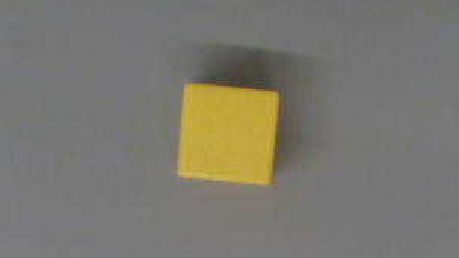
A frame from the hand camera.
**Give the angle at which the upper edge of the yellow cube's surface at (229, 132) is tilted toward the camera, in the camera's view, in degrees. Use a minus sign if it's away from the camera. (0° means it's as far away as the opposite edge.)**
3

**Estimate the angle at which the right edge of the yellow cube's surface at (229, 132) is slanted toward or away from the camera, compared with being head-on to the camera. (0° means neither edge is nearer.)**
0 degrees

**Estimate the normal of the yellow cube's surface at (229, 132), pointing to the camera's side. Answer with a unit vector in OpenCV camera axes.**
(0.00, 0.05, -1.00)

